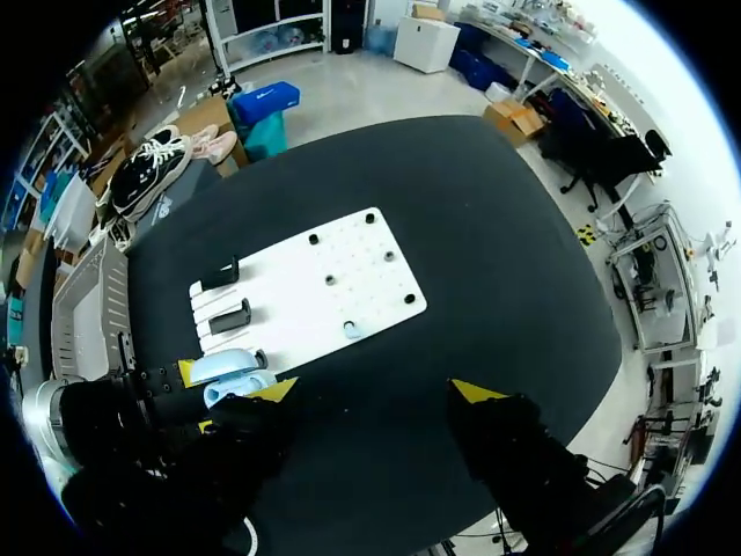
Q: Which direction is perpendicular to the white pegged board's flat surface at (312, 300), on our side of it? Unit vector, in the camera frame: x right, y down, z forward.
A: x=0.07, y=-0.30, z=-0.95
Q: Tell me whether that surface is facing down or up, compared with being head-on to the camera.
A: Up.
